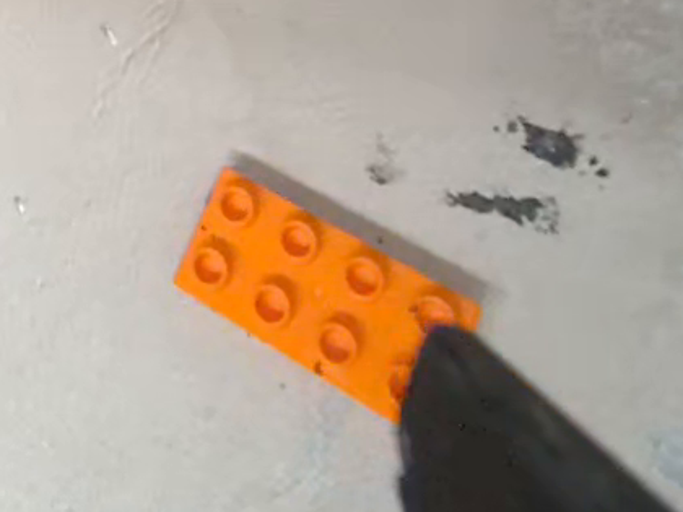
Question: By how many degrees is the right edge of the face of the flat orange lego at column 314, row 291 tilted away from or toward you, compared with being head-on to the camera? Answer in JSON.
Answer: {"direction": "toward", "degrees": 5}

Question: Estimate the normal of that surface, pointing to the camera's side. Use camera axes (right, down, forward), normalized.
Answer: (-0.07, -0.08, -0.99)

